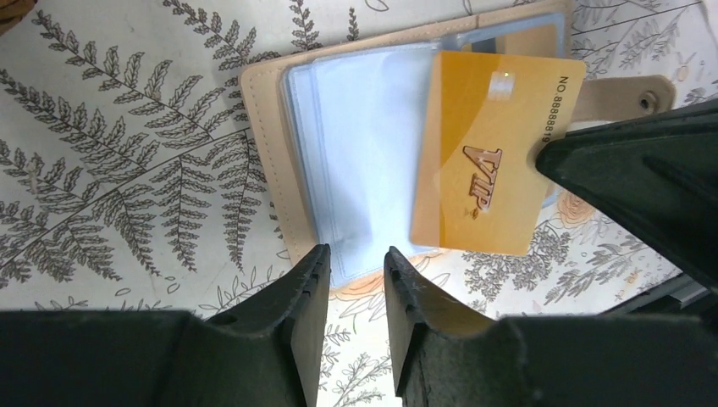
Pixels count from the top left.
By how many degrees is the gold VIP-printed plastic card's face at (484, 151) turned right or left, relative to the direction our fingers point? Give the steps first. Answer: Normal (right, down, forward): [-0.20, 0.42, -0.88]
Fingers: [0.00, -0.76, 0.65]
Result: left by 12 degrees
